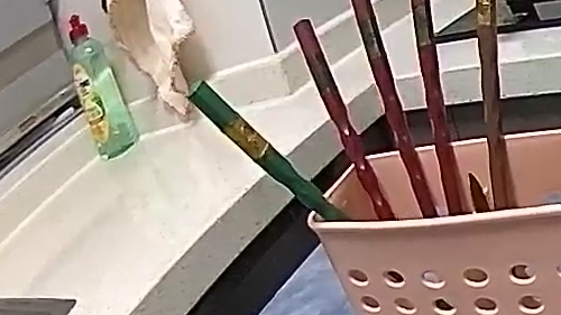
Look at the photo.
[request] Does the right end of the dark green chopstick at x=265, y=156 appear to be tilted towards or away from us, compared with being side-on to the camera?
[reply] away
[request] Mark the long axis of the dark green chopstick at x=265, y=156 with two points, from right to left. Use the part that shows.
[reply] x=341, y=223 and x=192, y=87
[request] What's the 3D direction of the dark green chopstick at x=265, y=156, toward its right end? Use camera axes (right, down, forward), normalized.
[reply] [0.71, 0.61, 0.35]
